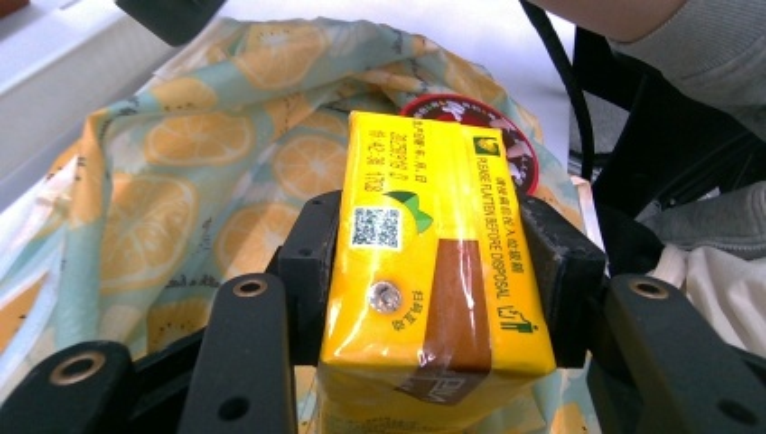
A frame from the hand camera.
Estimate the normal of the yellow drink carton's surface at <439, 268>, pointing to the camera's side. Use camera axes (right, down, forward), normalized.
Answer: [0.10, -0.61, -0.79]
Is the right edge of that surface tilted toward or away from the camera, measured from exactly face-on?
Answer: away
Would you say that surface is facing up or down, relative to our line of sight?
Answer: up
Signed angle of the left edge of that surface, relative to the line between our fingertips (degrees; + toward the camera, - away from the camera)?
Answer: 5
